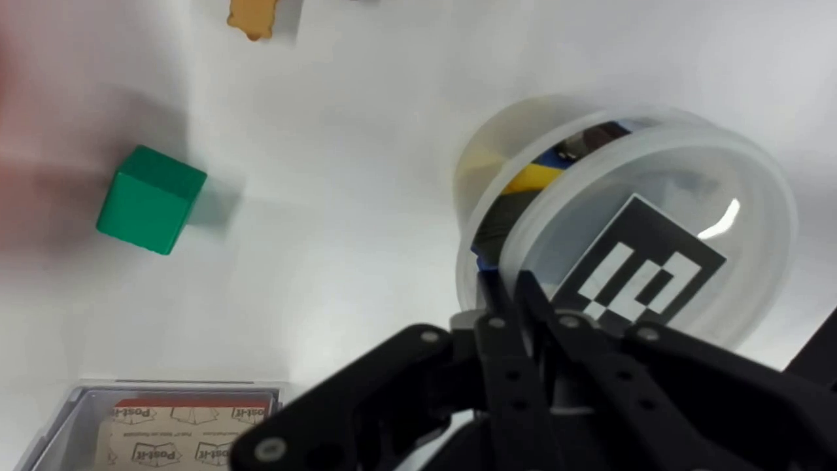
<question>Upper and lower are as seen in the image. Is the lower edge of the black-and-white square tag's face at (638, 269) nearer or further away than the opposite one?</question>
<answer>further away</answer>
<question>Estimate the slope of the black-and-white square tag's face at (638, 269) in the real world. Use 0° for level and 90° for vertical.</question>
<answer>3°</answer>
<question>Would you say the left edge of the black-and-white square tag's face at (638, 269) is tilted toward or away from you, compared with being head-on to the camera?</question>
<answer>toward</answer>
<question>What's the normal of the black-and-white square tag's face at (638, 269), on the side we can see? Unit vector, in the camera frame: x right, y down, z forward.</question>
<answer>[0.12, 0.44, -0.89]</answer>
